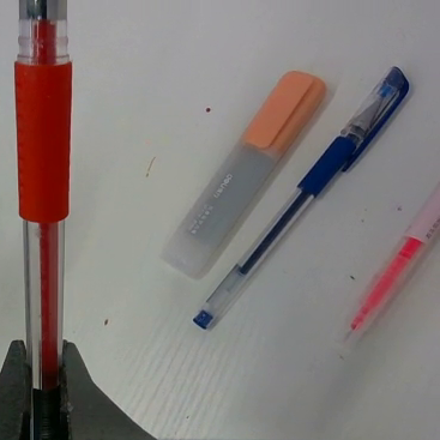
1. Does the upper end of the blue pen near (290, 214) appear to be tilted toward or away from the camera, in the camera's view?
away
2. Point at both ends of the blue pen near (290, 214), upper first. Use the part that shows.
(408, 73) and (197, 325)
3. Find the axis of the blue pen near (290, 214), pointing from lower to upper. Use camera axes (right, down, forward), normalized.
[0.60, -0.79, 0.09]
